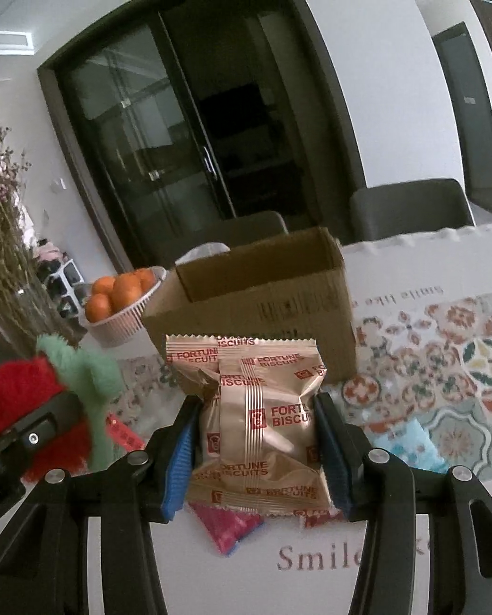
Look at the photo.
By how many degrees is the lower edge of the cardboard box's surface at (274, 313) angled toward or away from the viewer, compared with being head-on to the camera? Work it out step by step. Normal (right, down, forward): (-0.10, 0.55, -0.83)
Result: away by 34 degrees
